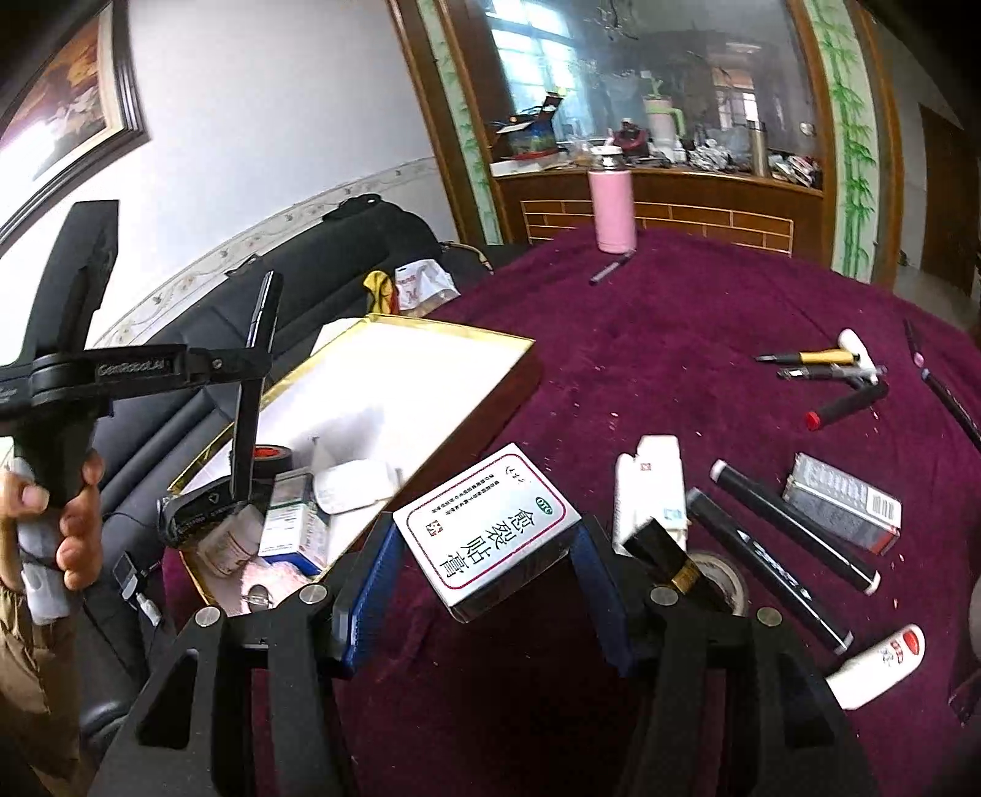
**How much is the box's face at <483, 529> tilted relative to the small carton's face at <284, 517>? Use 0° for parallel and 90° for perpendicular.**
11°

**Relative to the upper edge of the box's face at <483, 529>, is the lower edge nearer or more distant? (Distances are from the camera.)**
Nearer

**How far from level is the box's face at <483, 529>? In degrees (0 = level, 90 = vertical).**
13°

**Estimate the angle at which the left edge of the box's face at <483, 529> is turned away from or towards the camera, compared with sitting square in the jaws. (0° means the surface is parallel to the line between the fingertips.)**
5° away

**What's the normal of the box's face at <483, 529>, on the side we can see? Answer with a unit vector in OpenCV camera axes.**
x=-0.07, y=-0.66, z=-0.75

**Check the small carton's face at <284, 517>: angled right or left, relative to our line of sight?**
Left

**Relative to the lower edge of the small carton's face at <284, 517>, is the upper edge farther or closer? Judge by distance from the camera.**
Farther

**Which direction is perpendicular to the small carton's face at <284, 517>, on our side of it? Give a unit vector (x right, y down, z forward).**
x=-0.20, y=-0.75, z=-0.63

